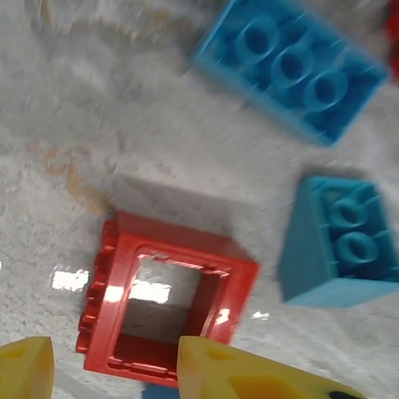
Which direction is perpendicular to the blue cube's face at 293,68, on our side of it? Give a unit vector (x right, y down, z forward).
[0.21, 0.32, -0.92]
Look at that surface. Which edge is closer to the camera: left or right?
left
